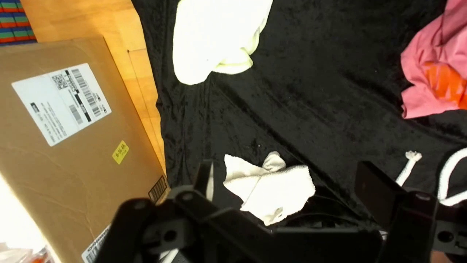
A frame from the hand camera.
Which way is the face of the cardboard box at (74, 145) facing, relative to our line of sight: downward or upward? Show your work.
Normal (right, down, forward): (0.93, -0.19, -0.30)
Result: Upward.

